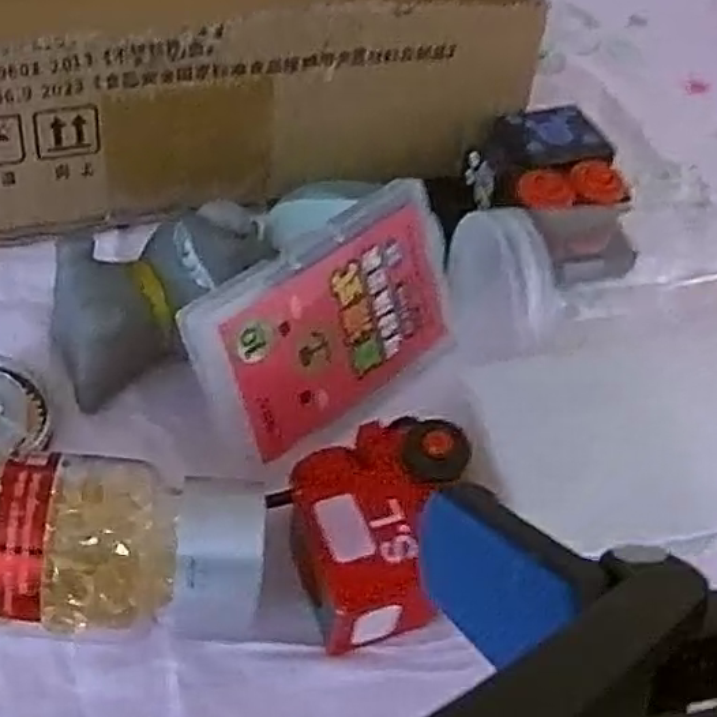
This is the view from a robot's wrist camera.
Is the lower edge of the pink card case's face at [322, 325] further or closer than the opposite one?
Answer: Further.
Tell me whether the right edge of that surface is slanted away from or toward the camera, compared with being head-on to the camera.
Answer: Away.
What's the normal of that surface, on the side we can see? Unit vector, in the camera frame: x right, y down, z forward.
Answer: (0.68, 0.19, -0.71)
